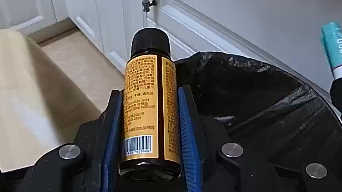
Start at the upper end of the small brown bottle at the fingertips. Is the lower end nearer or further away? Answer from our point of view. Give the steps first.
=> Ends: lower x=150, y=181; upper x=151, y=27
Axis, upper to lower (right, down, forward): x=0.04, y=0.87, z=-0.50
Result: Nearer
